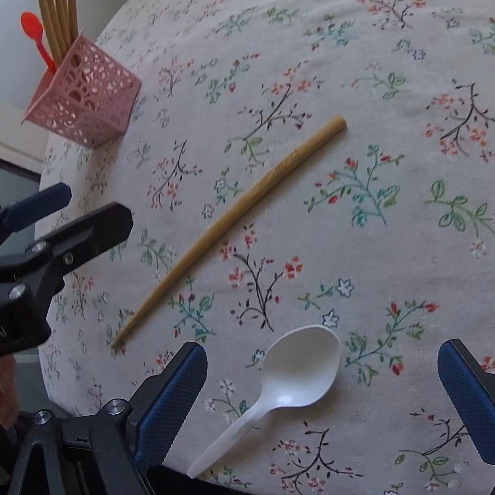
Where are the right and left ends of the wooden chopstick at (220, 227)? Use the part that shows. (343, 118) and (113, 348)
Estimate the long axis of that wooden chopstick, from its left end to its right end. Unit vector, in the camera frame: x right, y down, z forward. (0.70, -0.64, -0.31)
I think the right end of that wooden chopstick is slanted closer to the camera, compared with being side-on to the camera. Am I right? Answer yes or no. yes
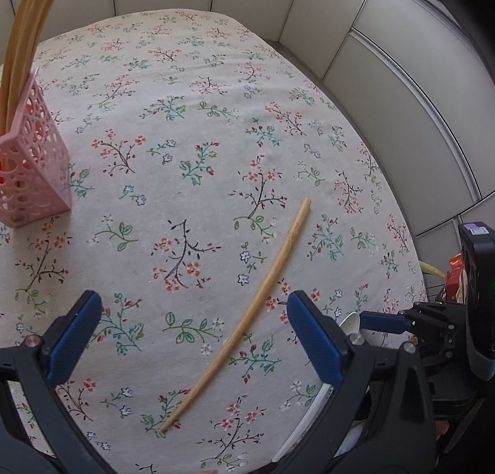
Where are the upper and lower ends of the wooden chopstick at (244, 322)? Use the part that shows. (308, 198) and (160, 431)
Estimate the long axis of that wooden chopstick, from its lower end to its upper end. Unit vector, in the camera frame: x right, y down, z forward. (0.48, -0.78, 0.42)
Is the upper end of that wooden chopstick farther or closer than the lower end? farther
